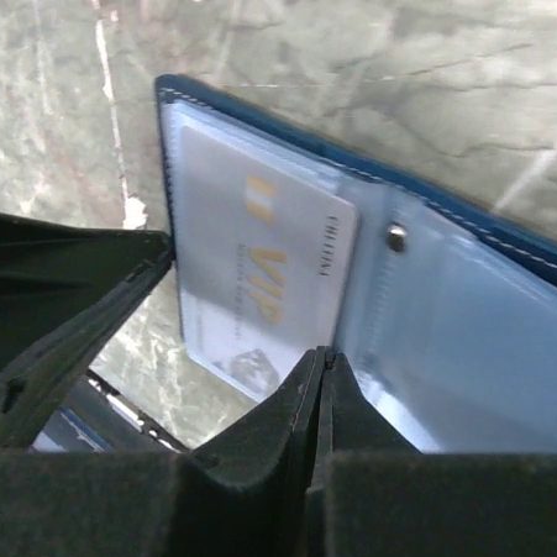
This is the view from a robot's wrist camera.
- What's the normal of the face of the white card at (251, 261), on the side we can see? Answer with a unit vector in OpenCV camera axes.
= [-0.64, 0.45, -0.62]
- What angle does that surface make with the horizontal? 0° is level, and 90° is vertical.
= 2°
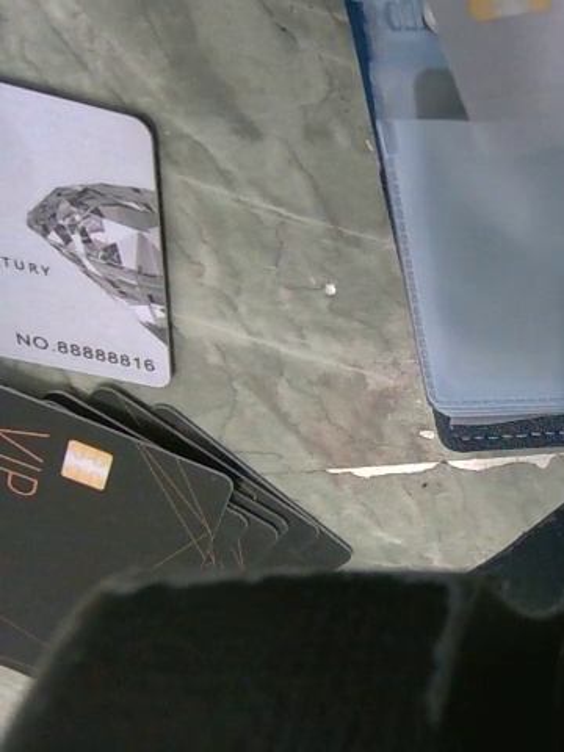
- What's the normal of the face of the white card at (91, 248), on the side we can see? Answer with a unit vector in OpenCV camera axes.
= [-0.42, 0.48, -0.77]
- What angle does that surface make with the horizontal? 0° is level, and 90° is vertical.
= 1°
